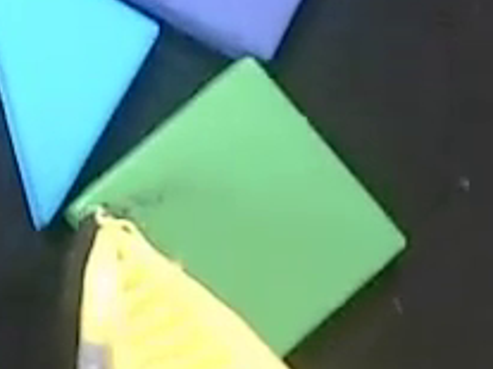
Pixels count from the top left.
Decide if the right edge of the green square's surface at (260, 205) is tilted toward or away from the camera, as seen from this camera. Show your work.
Normal (right, down, forward): [0.30, -0.09, -0.95]
Result: Away from the camera
